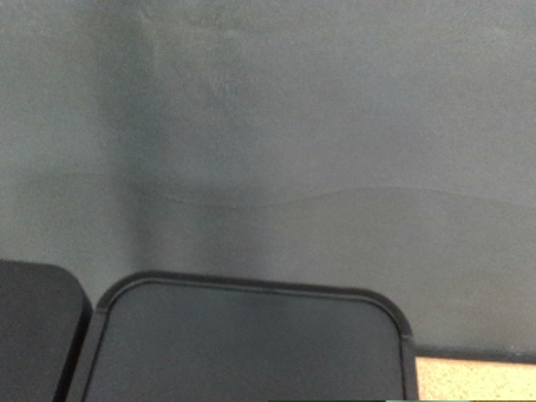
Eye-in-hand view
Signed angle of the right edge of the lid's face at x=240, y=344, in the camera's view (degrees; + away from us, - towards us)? 1
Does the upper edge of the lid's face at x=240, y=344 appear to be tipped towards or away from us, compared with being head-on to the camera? away from us
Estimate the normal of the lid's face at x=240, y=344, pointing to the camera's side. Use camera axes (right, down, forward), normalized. x=0.06, y=-0.60, z=-0.79
